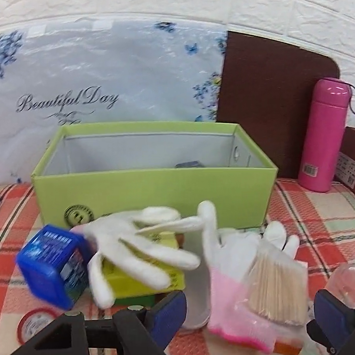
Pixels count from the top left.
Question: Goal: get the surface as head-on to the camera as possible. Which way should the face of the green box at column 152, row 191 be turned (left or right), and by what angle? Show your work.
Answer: Normal (right, down, forward): [0.13, 0.50, -0.86]
Result: Turn it 4 degrees left.

